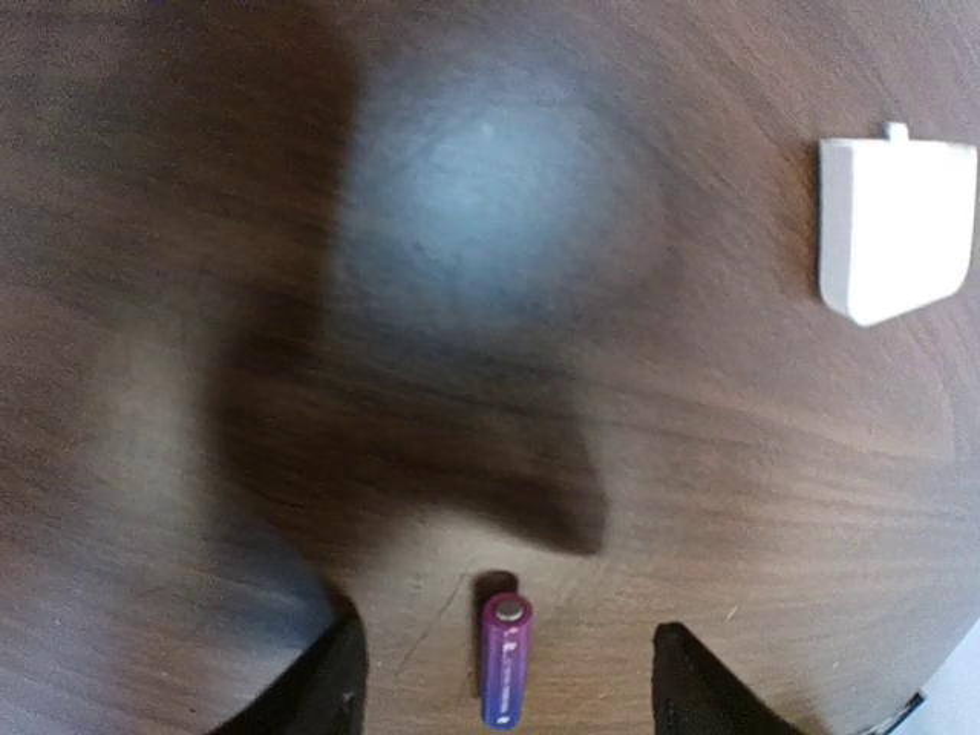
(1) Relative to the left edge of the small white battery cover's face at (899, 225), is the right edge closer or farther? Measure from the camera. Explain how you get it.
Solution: Normal (right, down, forward): [0.23, 0.24, -0.94]
Result: farther
